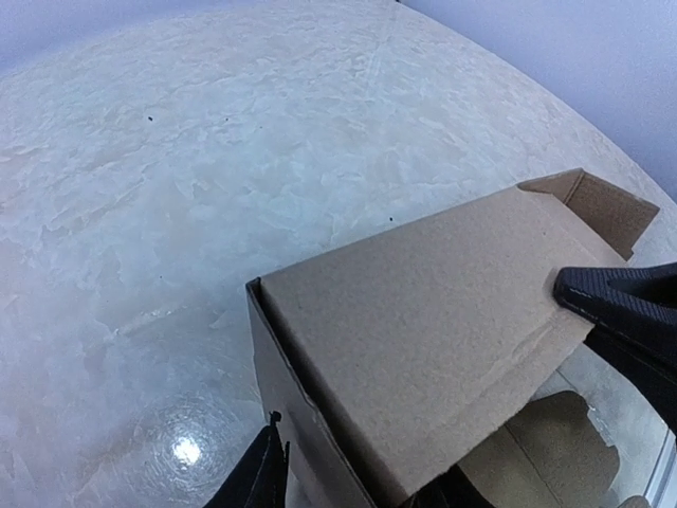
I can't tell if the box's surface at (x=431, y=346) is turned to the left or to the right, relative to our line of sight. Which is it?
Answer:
to the right
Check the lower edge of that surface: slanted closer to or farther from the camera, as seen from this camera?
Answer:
closer to the camera
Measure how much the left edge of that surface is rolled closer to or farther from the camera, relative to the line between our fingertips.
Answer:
7° closer to the camera
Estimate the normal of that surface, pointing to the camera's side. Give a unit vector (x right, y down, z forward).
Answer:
[0.11, -0.69, -0.71]
